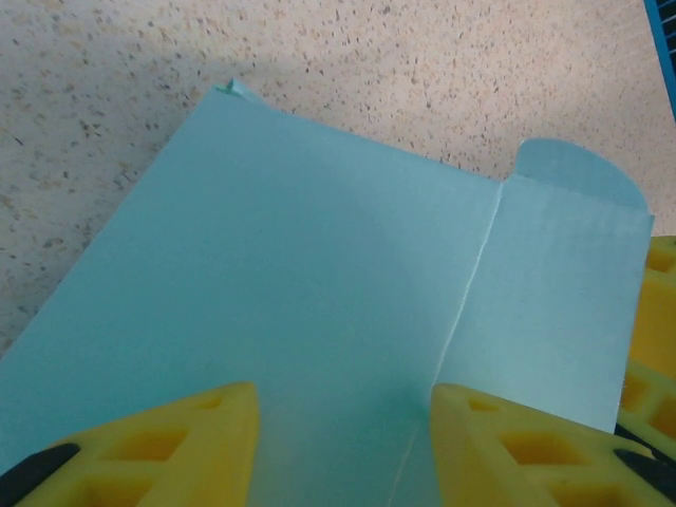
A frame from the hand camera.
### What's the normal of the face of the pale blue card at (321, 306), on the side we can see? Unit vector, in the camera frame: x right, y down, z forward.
[-0.04, -0.40, -0.92]

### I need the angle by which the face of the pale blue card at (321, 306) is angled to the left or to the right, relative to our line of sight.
To the left by 5 degrees

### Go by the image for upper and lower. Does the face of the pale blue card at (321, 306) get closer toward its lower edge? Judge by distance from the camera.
Yes

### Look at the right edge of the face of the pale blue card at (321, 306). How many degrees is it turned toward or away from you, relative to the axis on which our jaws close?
Toward me by 2 degrees

